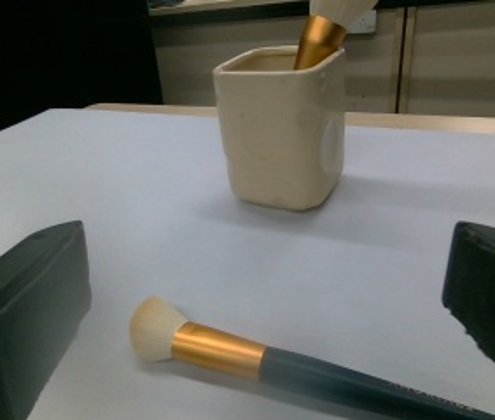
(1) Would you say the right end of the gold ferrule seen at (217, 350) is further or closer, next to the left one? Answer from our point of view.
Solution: Closer.
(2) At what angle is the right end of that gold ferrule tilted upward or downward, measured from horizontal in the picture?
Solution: Down by 16 deg.
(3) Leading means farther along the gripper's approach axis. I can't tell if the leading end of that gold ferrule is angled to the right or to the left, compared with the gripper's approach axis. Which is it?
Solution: Left.
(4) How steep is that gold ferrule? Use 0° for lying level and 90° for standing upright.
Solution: 2 deg.
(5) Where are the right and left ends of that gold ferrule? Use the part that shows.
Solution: (261, 363) and (174, 337)
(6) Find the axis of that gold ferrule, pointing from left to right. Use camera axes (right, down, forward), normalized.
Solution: [0.94, 0.14, -0.33]
